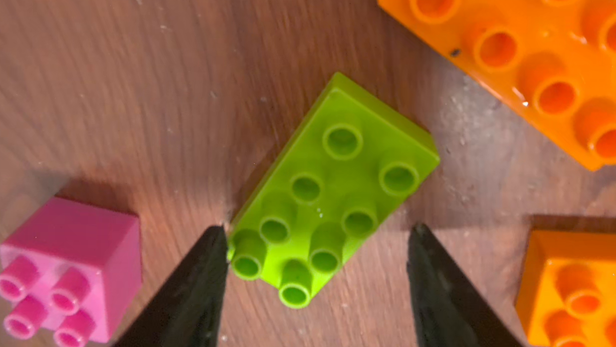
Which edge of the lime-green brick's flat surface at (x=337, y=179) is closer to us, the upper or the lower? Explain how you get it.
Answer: Normal (right, down, forward): x=-0.17, y=0.58, z=-0.80
Result: upper
